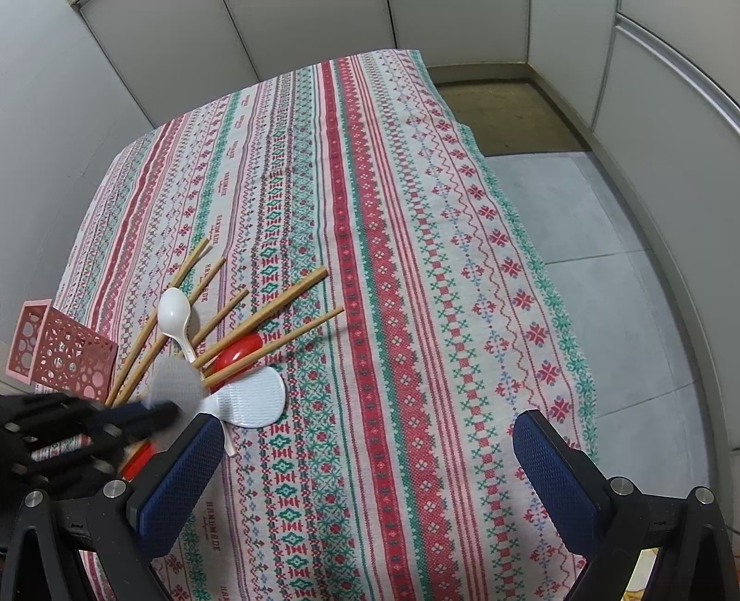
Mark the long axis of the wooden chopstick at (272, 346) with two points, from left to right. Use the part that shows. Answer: (203, 386) and (343, 307)
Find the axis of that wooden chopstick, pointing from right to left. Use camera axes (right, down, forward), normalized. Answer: [-0.87, 0.48, -0.07]
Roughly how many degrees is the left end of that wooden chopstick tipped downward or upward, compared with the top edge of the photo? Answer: 29° down
